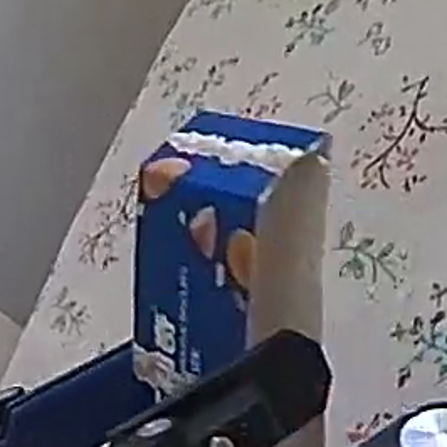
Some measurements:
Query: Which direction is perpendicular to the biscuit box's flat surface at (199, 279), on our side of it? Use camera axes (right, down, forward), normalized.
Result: (-0.84, 0.04, -0.54)
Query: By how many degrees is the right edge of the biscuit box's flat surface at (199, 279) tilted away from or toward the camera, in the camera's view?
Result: 59° toward
